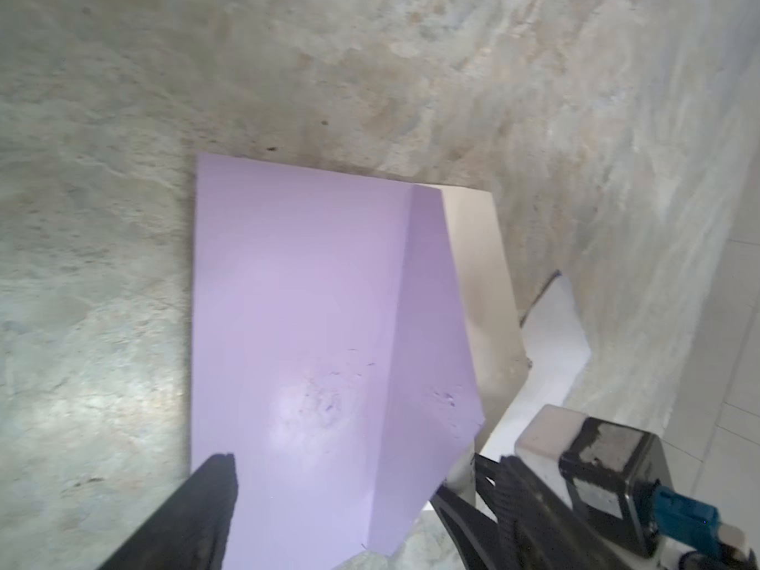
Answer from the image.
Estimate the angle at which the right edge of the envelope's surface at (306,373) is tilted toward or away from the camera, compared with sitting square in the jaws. 32° away from the camera
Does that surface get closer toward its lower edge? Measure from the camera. no
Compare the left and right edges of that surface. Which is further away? the right edge
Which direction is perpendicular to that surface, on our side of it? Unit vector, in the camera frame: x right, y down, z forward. [0.57, 0.29, -0.77]
